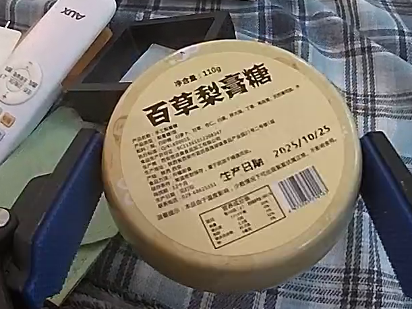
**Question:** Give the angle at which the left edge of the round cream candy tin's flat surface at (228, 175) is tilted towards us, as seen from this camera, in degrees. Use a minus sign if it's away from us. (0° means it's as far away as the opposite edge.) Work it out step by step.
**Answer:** Normal (right, down, forward): [-0.06, -0.40, -0.91]
Result: -1

